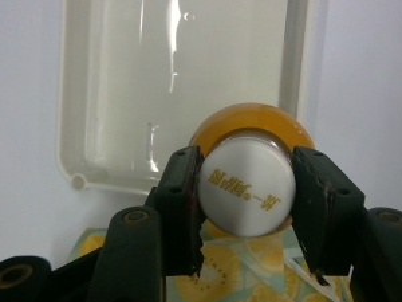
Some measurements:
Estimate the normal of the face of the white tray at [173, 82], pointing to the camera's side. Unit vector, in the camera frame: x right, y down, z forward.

[-0.18, 0.05, -0.98]

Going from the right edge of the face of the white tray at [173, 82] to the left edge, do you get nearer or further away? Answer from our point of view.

further away

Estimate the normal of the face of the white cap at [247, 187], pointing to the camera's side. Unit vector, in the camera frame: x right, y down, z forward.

[-0.16, 0.13, -0.98]

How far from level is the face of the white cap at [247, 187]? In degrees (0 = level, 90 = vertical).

5°

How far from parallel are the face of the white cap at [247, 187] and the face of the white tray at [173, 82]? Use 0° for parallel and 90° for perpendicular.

5°

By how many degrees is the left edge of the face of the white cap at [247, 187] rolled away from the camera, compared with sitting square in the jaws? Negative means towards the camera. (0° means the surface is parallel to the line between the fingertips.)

6

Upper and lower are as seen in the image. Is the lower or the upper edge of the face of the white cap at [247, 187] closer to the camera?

the upper edge

